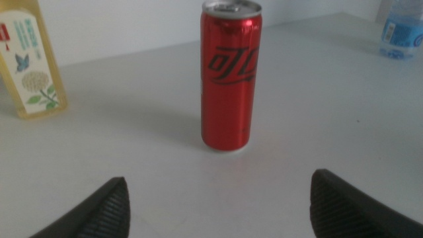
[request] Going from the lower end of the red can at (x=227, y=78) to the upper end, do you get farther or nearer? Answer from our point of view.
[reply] nearer
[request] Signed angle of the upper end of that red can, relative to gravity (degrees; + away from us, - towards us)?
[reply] -3
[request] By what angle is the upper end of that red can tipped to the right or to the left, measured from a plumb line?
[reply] to the left by 2 deg
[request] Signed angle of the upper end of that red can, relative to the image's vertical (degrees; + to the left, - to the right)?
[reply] -1
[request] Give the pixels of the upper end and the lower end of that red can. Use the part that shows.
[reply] (x=228, y=0) and (x=227, y=150)
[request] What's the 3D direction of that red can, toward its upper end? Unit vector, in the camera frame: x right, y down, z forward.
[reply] x=-0.02, y=-0.79, z=-0.61
